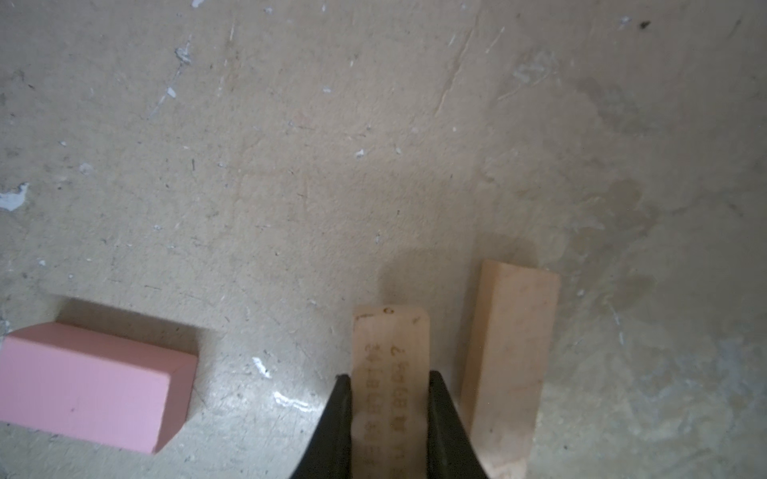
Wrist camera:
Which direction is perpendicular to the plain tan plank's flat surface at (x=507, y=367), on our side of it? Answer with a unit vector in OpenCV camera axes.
x=0.03, y=0.03, z=-1.00
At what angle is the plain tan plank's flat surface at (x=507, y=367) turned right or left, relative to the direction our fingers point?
1 deg right.
